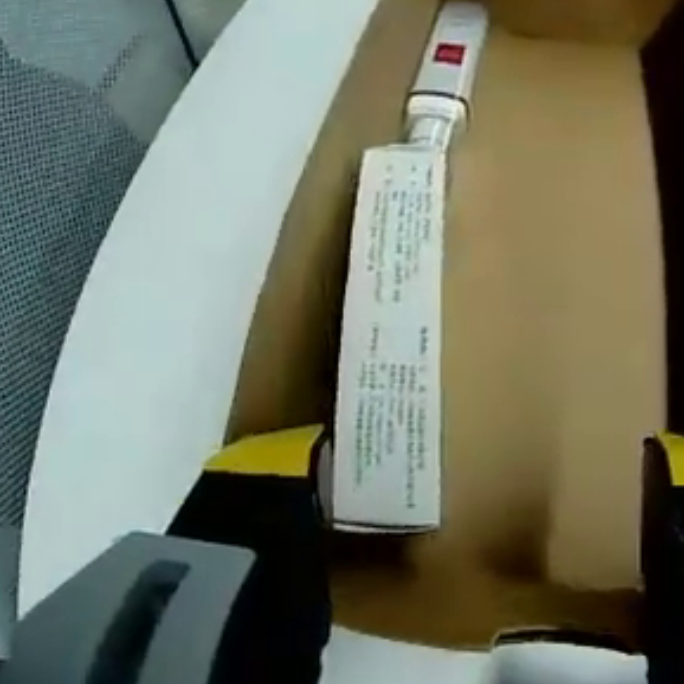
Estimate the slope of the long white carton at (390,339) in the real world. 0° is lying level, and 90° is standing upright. 1°
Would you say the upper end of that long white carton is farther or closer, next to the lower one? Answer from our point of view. farther
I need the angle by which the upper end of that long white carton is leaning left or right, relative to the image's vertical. 3° right
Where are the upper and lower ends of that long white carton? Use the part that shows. (404,145) and (385,532)
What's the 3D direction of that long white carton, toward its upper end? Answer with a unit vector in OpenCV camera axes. x=0.10, y=-0.96, z=0.27
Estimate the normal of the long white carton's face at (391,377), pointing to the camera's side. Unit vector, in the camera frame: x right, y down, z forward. x=-0.19, y=-0.29, z=-0.94
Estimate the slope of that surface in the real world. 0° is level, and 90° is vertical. 2°
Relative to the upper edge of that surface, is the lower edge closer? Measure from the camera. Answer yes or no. yes
